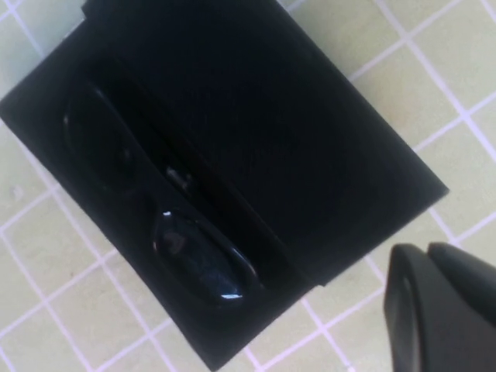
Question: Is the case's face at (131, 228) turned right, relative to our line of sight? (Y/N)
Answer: N

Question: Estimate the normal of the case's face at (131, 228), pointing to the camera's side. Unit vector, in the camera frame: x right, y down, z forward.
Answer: (-0.28, 0.13, -0.95)

